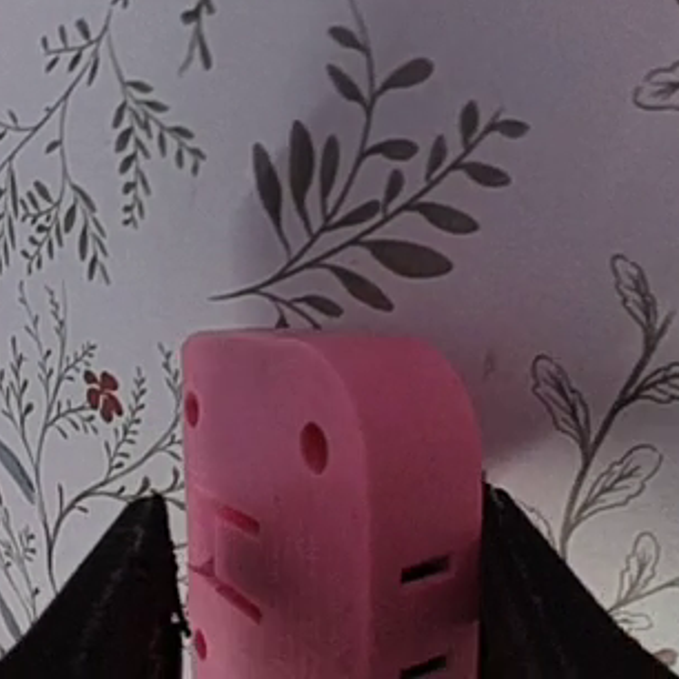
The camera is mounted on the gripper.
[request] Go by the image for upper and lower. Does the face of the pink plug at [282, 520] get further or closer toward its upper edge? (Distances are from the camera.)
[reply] Closer
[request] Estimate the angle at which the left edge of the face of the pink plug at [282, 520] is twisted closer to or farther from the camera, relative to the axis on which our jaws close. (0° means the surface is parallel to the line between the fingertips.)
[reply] 52° farther from the camera
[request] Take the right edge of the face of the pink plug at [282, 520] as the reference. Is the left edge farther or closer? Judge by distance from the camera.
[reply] Farther
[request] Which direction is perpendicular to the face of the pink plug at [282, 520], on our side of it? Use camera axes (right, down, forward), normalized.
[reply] [-0.77, 0.10, -0.63]
